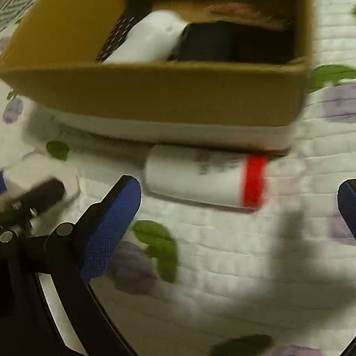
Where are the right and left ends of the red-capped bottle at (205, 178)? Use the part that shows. (266, 184) and (143, 168)
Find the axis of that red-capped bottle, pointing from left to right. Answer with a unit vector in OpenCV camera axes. (0.92, 0.13, -0.38)
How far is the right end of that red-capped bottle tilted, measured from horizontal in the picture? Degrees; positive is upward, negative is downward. -7
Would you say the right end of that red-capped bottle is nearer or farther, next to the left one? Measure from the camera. Nearer.
